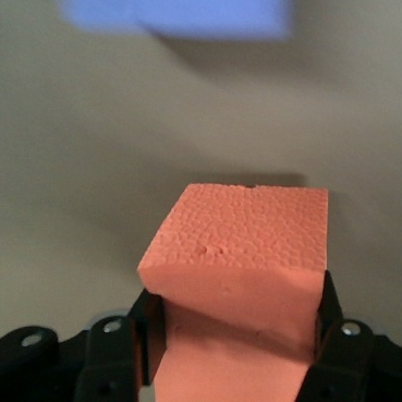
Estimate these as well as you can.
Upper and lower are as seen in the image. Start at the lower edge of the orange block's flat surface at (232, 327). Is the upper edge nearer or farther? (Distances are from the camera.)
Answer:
nearer
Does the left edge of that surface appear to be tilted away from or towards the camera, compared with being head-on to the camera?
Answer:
away from the camera
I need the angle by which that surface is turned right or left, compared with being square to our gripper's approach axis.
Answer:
4° left
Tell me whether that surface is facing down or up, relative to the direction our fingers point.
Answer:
down
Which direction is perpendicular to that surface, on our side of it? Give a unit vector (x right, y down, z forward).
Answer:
(-0.21, 0.46, -0.86)
